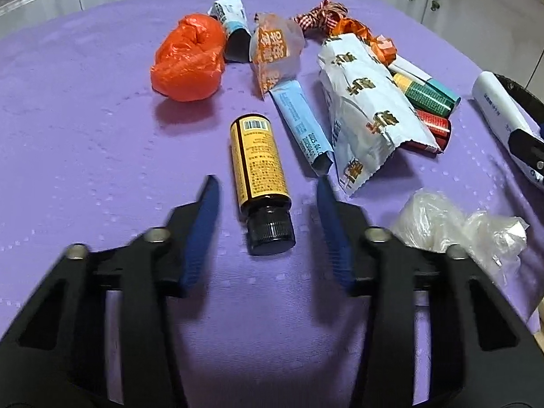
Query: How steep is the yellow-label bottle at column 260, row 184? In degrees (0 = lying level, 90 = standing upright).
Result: 5°
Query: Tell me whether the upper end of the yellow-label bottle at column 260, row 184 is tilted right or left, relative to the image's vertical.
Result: left
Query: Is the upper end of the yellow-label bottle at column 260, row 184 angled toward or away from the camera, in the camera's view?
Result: away from the camera
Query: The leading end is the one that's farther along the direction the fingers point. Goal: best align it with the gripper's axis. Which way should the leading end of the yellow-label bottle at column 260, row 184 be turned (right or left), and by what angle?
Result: turn it 10° right
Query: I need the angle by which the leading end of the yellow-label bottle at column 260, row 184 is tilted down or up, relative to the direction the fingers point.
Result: 32° up
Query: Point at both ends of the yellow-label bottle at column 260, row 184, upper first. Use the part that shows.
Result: column 249, row 113 and column 271, row 254
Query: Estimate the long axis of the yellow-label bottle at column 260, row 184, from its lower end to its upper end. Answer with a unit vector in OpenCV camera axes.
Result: x=-0.16, y=-0.90, z=0.40
